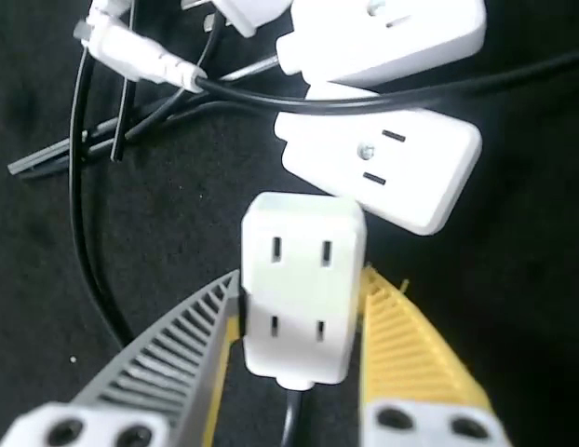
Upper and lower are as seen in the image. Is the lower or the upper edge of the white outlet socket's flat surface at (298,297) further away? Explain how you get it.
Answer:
Normal (right, down, forward): [-0.12, 0.28, -0.95]
Result: lower
